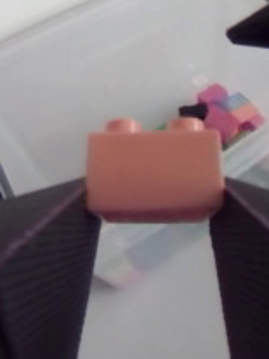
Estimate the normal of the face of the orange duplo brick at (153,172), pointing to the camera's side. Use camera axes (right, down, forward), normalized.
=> [-0.08, -0.02, -1.00]
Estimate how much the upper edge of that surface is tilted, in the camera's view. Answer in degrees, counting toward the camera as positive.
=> -2
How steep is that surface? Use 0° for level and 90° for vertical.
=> 29°
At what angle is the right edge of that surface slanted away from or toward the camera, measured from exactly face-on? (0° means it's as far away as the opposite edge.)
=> 2° toward the camera
